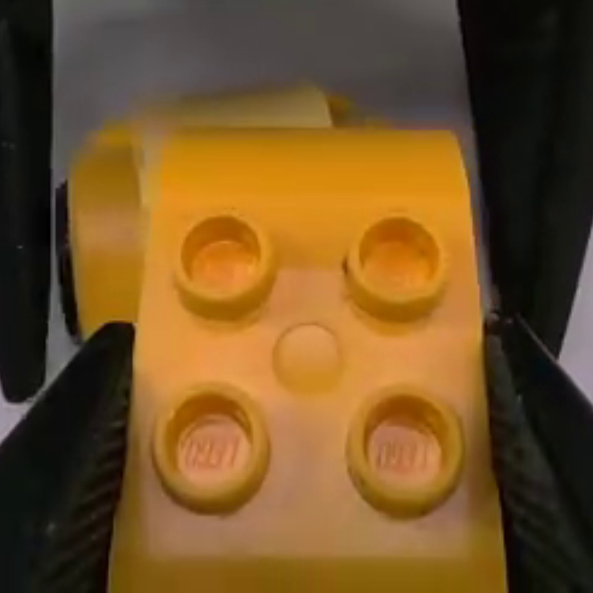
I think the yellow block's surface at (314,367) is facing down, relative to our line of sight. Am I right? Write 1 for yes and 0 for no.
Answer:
0
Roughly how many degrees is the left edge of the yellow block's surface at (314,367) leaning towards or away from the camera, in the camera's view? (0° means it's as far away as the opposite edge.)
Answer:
towards by 3 degrees
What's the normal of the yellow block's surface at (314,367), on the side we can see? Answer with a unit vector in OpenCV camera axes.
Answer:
(0.03, -0.29, -0.96)
